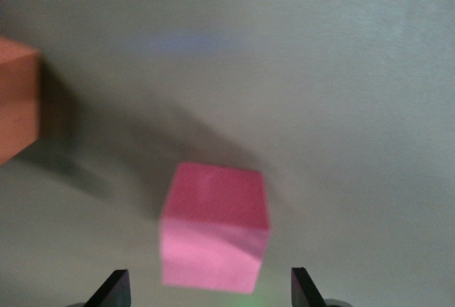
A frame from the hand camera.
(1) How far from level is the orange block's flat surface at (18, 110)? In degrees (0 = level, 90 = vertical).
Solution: 88°
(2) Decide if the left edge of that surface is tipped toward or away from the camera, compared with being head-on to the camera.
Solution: Toward
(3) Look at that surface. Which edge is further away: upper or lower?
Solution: Lower
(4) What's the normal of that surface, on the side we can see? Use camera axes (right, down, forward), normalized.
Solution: x=0.93, y=0.36, z=0.11
